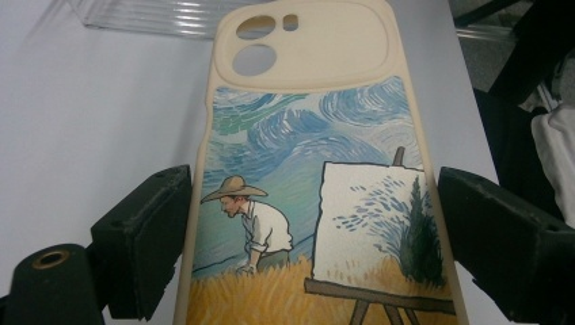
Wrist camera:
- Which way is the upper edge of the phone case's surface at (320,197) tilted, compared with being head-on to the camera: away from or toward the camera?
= Away.
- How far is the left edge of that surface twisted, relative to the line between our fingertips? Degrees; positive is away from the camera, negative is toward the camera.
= 1
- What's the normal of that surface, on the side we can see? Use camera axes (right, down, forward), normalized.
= [-0.01, -0.44, -0.90]
